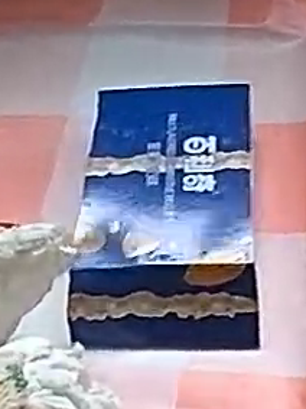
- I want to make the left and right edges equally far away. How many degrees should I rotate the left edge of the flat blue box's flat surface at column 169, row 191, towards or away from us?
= turn it 8° towards us
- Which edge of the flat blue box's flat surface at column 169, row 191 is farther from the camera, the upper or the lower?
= upper
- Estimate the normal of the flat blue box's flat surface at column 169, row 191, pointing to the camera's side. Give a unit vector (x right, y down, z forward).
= x=-0.11, y=-0.72, z=-0.69
